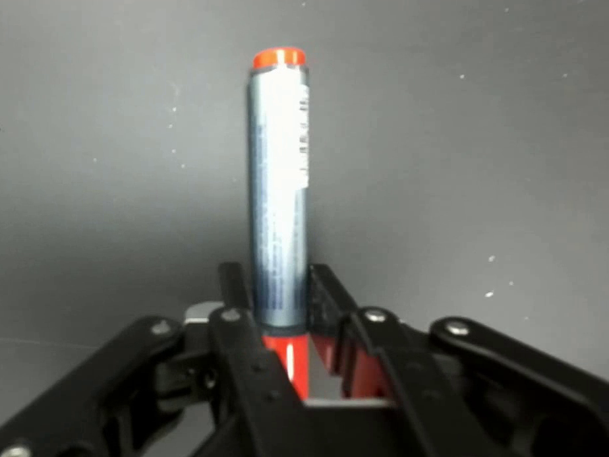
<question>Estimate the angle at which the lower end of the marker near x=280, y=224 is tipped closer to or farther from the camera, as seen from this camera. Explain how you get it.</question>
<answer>Ends: lower x=285, y=397; upper x=275, y=48
Axis, upper to lower (right, down, forward): [0.03, 0.99, 0.11]
Result: farther by 6°</answer>
